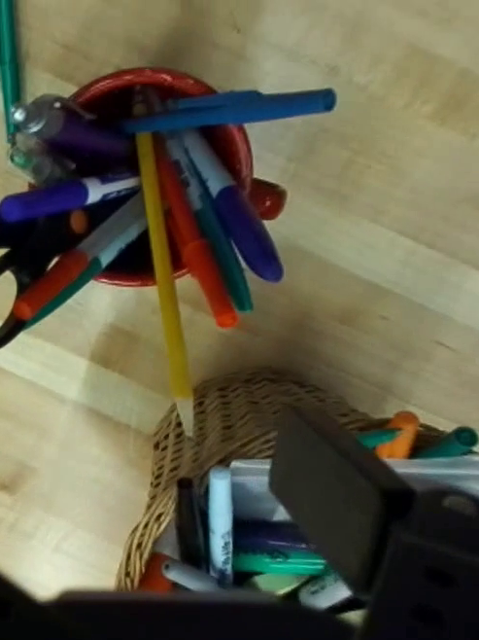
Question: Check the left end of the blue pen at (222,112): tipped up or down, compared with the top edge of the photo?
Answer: down

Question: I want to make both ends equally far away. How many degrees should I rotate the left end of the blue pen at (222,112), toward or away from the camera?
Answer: turn it 3° away from the camera

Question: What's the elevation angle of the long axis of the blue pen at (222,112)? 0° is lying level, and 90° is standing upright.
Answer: 8°

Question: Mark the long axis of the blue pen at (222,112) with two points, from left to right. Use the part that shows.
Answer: (119,127) and (335,96)

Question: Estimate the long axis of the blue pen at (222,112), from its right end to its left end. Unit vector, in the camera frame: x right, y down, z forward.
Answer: [-1.00, 0.05, -0.07]

